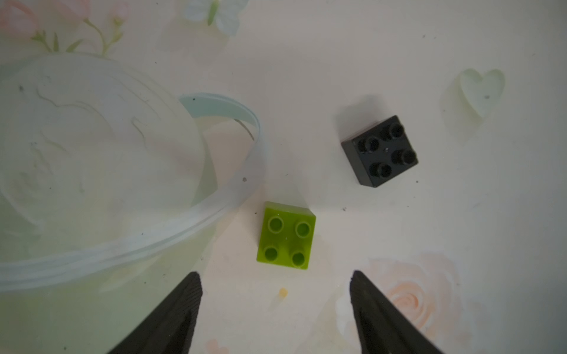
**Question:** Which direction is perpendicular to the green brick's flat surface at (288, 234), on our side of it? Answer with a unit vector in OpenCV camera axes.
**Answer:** x=0.05, y=0.11, z=-0.99

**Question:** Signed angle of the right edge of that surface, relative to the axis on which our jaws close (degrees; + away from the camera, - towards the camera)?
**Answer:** 1

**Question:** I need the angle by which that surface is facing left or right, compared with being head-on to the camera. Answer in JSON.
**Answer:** {"direction": "right", "degrees": 4}

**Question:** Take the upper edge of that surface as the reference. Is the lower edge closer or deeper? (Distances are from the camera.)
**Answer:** Deeper

